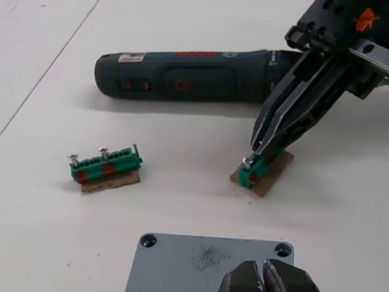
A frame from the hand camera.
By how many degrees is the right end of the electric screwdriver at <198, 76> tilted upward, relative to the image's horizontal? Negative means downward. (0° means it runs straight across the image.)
1
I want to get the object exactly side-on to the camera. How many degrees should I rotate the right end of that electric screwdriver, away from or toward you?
turn it 15° away from me
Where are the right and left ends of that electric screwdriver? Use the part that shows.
<300, 74> and <95, 78>
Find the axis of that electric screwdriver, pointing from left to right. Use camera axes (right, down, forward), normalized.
[0.97, 0.00, -0.25]
